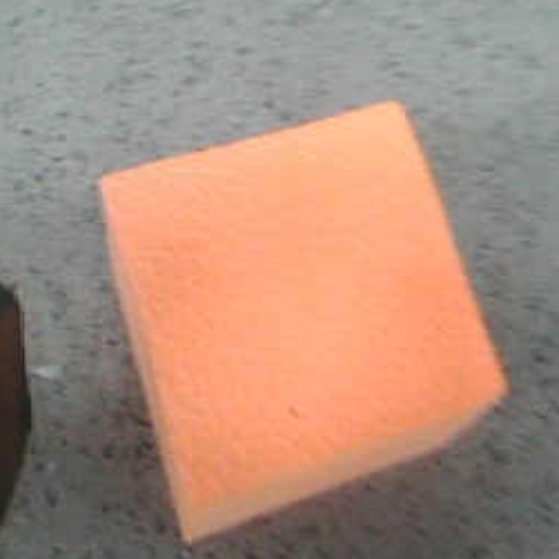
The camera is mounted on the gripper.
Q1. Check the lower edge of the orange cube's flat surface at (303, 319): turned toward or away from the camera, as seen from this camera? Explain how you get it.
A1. Normal (right, down, forward): x=0.09, y=-0.31, z=-0.95
Result: toward the camera

